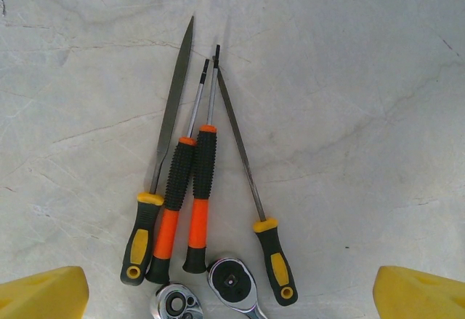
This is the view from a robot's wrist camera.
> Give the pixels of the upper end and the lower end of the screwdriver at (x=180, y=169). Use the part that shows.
(x=207, y=59) and (x=154, y=282)
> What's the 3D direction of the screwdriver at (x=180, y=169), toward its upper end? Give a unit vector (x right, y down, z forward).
[0.22, -0.97, 0.07]
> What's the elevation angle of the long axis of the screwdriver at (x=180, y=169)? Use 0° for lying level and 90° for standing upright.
6°
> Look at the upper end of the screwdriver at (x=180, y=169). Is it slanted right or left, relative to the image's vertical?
Right
